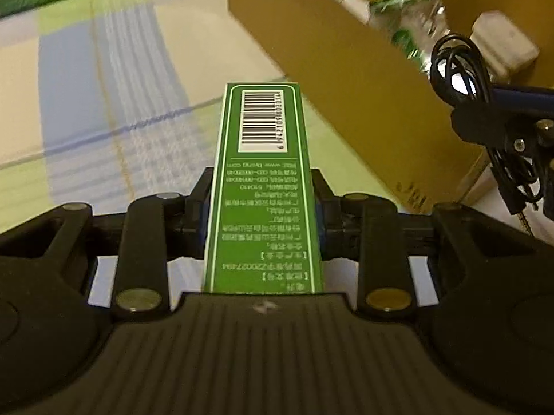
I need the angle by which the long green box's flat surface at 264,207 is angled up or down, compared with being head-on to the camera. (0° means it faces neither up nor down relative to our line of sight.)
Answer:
42° up.
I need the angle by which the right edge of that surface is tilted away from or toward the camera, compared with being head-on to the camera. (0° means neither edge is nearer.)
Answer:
2° toward the camera.
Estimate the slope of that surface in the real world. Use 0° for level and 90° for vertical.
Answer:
15°.
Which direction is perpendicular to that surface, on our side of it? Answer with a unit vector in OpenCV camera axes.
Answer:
[-0.01, -0.66, -0.75]
